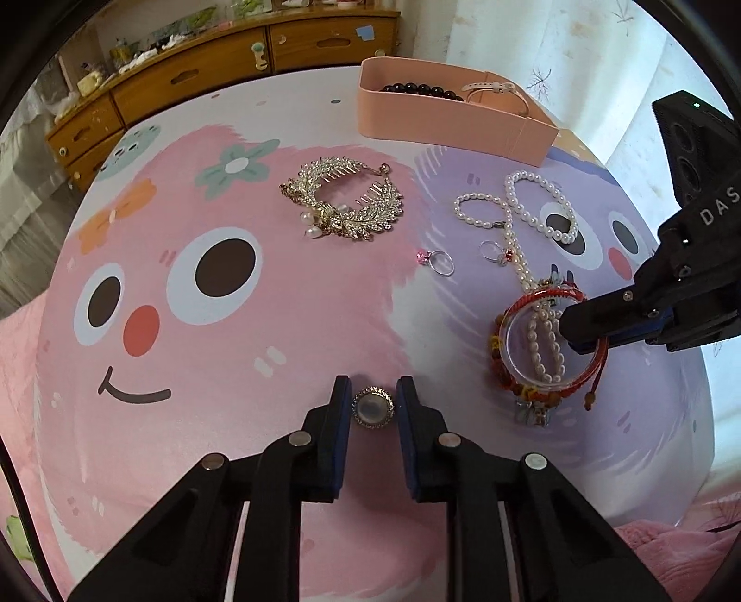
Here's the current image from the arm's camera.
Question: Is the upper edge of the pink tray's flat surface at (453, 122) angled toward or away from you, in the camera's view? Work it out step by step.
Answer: Normal (right, down, forward): [-0.04, 0.90, -0.43]
Result: Toward me.

